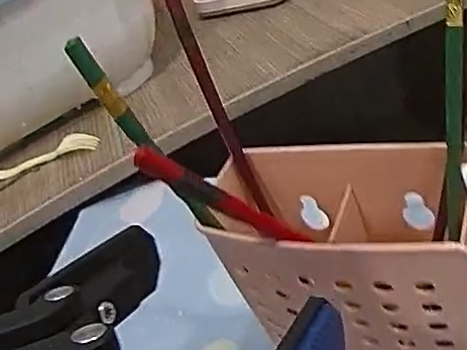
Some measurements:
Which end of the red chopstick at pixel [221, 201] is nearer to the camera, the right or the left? Left.
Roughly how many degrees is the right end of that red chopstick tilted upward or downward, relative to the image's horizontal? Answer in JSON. {"direction": "down", "degrees": 28}
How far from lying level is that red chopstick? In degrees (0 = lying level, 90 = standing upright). 60 degrees.
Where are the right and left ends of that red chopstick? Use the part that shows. [310, 246] and [134, 152]
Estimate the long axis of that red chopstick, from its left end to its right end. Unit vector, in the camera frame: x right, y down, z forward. x=0.78, y=0.42, z=0.46
